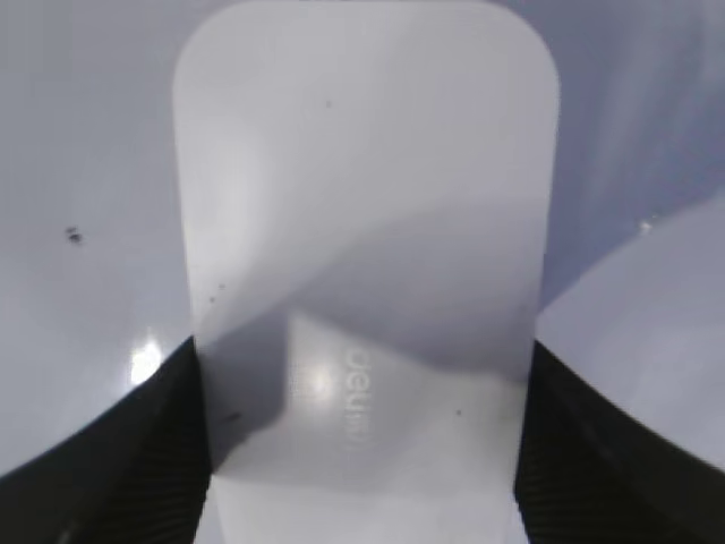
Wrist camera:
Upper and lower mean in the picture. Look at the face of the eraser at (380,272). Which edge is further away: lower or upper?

the lower edge

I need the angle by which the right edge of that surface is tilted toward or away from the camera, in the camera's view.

0°

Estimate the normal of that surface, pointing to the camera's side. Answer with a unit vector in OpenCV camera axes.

x=-0.04, y=0.33, z=-0.94

